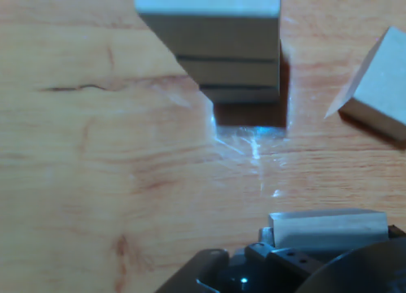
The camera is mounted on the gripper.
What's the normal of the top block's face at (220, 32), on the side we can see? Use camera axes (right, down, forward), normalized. x=-0.05, y=1.00, z=-0.07
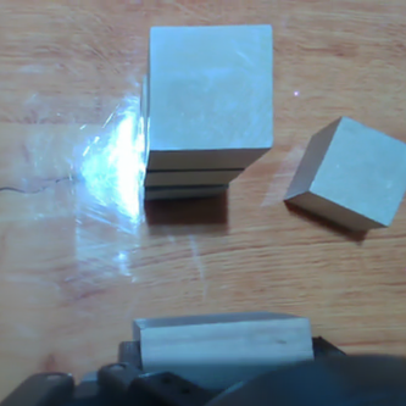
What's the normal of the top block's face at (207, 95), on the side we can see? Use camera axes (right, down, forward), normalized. x=0.12, y=-0.09, z=-0.99
